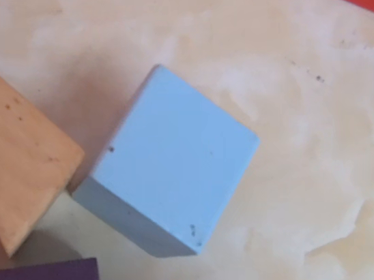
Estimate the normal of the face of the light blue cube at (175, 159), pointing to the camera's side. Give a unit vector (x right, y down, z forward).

x=0.35, y=-0.25, z=-0.90

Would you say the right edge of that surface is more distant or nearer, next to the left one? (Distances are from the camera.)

more distant

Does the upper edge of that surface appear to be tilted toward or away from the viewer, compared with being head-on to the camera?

away

